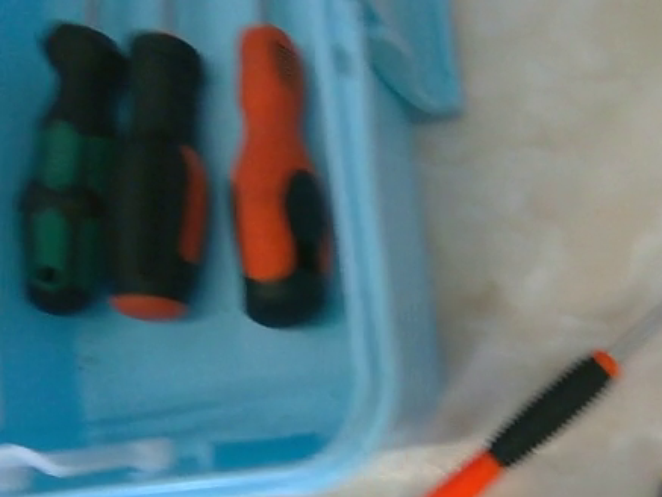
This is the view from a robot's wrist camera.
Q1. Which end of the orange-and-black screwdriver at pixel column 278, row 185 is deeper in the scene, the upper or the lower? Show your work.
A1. Ends: lower column 288, row 326; upper column 266, row 23
Axis, upper to lower (right, down, forward): [0.06, 0.91, -0.42]
Result: Upper

